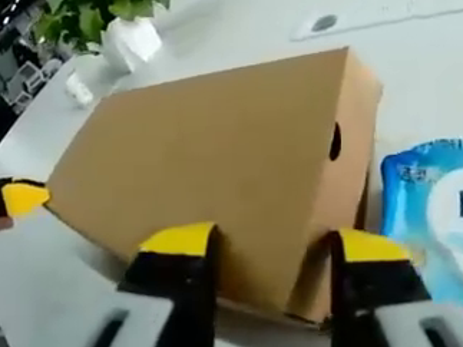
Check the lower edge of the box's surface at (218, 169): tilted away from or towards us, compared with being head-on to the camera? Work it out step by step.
Normal (right, down, forward): x=-0.52, y=-0.48, z=-0.70
Result: Towards us
